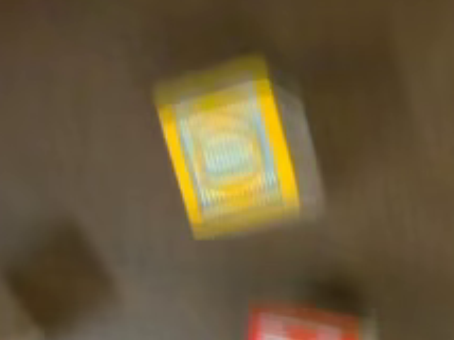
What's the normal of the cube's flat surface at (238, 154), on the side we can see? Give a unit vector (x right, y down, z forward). x=-0.36, y=-0.01, z=-0.93
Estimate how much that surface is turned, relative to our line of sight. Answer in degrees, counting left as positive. 20
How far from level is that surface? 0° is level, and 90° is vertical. 3 deg
